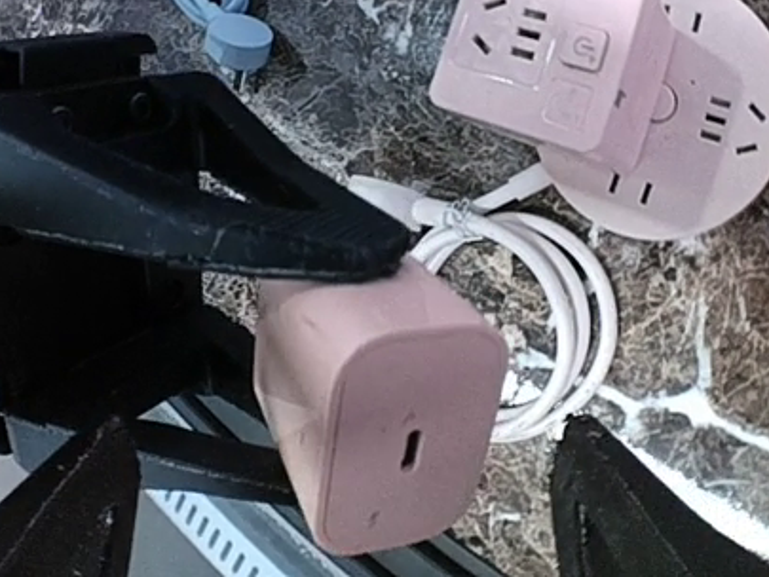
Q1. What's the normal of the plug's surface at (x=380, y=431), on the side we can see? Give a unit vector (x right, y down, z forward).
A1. x=0.39, y=0.39, z=-0.83

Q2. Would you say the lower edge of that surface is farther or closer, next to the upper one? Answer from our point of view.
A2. farther

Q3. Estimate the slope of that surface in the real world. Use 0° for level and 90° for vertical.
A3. 57°

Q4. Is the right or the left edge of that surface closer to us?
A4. left

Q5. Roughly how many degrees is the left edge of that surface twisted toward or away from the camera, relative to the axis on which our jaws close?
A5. toward by 20°

